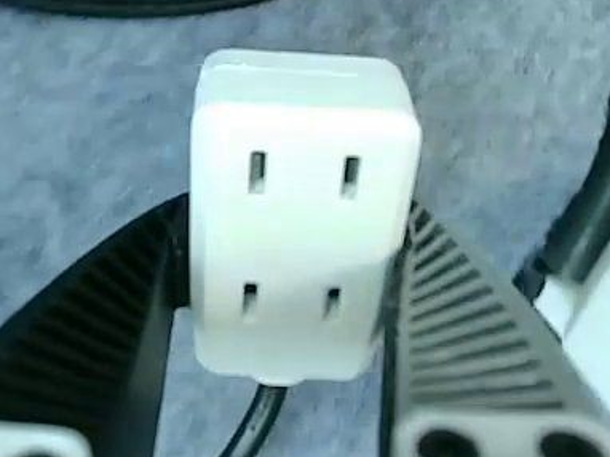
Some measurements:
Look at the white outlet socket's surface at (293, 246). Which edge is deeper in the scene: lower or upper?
Lower
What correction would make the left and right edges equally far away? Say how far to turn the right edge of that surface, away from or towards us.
0 deg
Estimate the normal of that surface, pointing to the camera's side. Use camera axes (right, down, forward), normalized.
[0.02, 0.60, -0.80]
